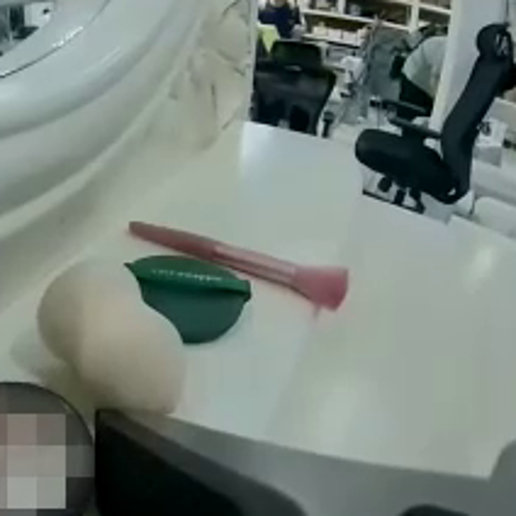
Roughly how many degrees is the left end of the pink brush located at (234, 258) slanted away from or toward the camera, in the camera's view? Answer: 6 deg away.
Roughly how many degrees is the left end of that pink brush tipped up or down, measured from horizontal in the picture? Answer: 17 deg up.
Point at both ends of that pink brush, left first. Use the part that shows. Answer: (129, 226) and (347, 294)
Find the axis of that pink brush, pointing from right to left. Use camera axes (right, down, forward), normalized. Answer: [-0.95, -0.30, 0.04]
